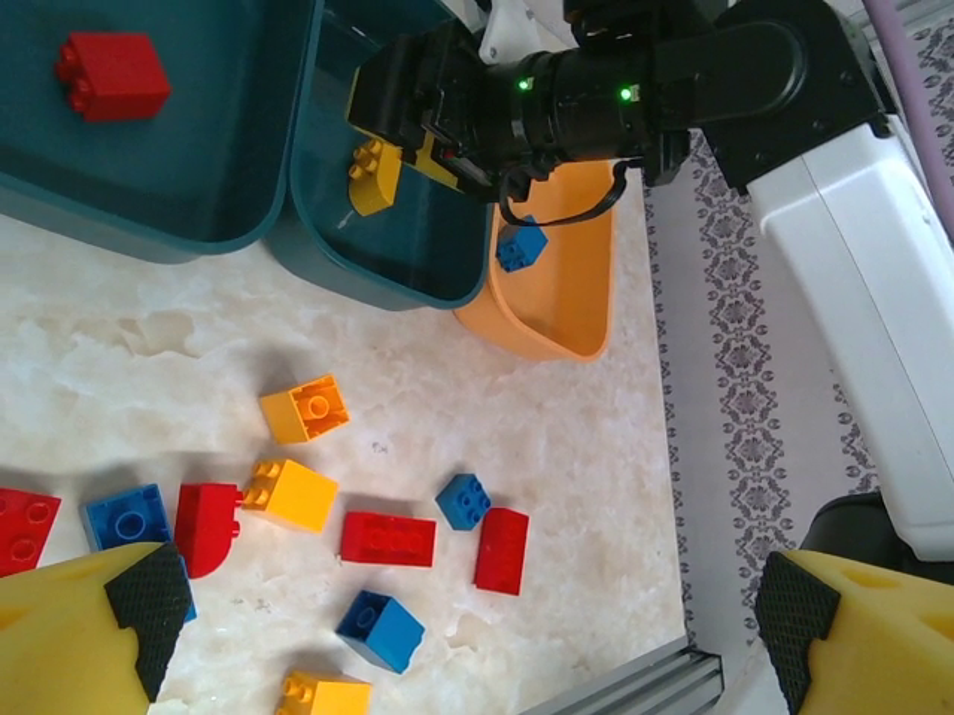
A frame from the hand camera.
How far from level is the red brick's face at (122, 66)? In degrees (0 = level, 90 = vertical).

3 degrees

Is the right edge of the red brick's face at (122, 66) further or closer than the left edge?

further

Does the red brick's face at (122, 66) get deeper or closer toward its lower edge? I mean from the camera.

closer

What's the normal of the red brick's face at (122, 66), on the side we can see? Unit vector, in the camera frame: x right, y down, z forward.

(0.68, -0.14, -0.72)

